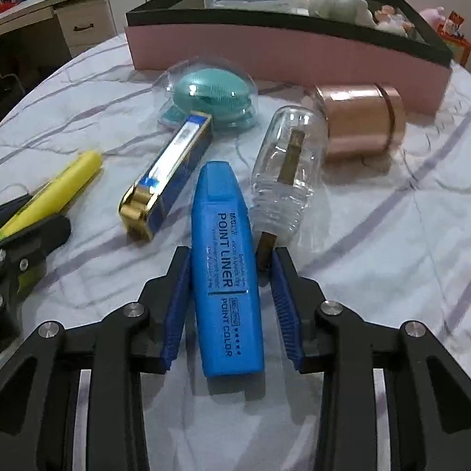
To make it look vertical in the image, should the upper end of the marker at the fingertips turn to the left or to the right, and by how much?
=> turn it 4 degrees right
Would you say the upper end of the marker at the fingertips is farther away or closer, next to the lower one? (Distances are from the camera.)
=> farther away
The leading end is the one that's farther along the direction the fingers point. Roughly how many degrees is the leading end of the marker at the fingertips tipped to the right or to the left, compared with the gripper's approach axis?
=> 5 degrees left
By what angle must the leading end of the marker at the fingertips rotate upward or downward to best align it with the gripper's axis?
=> turn it 36 degrees down
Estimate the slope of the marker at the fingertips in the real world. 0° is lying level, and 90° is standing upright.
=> 2 degrees
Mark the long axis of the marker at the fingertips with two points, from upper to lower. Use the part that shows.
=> (217,160) and (232,377)
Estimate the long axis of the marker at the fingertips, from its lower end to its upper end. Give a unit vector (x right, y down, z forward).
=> x=-0.08, y=-0.88, z=0.48
